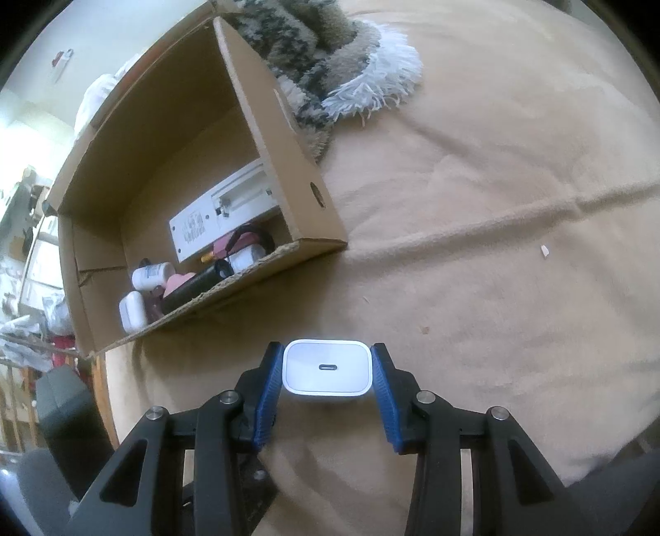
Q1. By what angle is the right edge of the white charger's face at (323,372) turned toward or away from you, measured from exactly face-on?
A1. 6 deg toward me

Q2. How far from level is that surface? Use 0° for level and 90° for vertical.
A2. 19 deg

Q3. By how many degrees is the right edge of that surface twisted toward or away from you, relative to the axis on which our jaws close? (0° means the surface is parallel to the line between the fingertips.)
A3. 5 deg toward me

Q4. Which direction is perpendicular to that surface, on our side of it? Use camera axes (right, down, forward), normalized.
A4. [-0.08, -0.20, -0.98]

